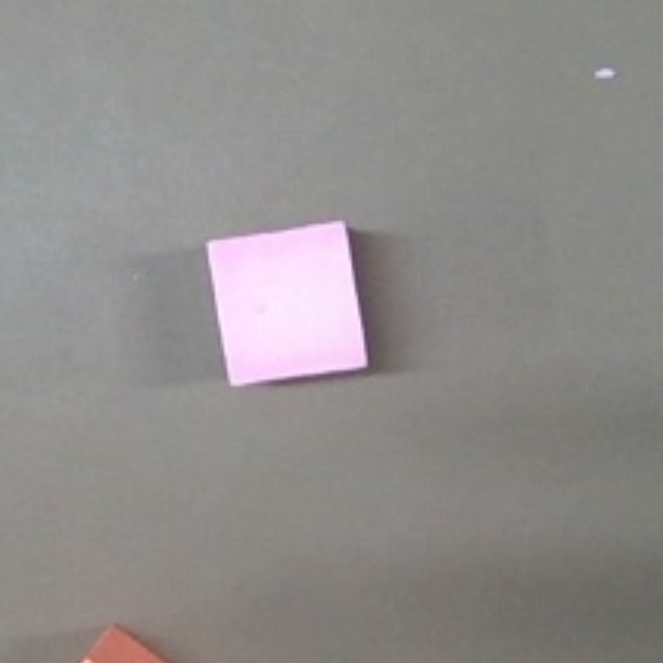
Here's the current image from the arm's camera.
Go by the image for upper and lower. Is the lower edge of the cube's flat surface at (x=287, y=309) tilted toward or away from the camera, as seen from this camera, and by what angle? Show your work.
Normal (right, down, forward): [-0.02, 0.03, -1.00]
Result: 1° away.
